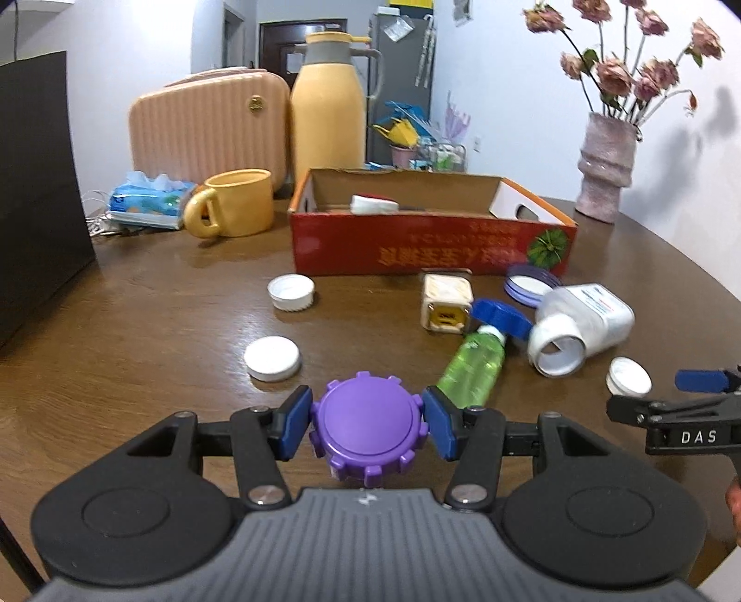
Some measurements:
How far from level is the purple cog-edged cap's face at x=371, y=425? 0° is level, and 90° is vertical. 8 deg.
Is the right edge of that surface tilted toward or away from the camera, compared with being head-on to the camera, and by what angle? Away by 2 deg.
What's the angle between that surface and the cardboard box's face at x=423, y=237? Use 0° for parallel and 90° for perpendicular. 85 deg.
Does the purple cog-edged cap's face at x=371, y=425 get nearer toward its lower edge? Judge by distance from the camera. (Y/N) Y
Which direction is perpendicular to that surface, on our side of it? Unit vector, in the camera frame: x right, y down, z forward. [0.02, -0.74, -0.67]
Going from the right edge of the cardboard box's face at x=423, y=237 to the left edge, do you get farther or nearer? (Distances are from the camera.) Nearer.
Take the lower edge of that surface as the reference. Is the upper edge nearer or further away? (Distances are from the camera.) Nearer.
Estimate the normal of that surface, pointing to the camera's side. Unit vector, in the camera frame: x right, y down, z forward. [0.09, 0.59, -0.80]
